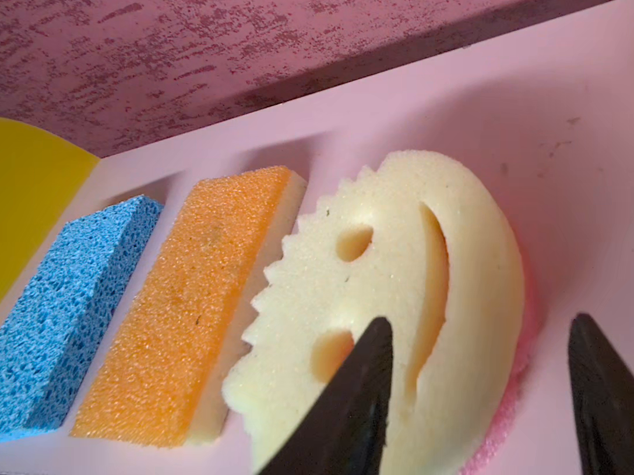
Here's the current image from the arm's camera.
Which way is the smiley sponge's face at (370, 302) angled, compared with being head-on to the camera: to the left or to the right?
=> Left.
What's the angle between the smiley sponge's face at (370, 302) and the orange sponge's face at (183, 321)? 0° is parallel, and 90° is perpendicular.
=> 1°.
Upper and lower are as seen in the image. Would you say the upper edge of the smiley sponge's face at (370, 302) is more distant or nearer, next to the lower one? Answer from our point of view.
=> More distant.
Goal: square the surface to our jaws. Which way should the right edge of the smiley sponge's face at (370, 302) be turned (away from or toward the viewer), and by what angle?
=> Turn it away from the viewer by 22°.
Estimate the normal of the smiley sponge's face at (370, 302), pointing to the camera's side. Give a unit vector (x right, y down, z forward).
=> [-0.63, -0.40, -0.66]
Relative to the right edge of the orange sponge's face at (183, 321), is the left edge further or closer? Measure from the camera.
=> Further.
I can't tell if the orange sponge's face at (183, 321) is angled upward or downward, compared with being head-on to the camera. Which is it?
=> Up.
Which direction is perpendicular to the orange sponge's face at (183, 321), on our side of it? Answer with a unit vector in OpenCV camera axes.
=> [-0.62, -0.40, -0.67]
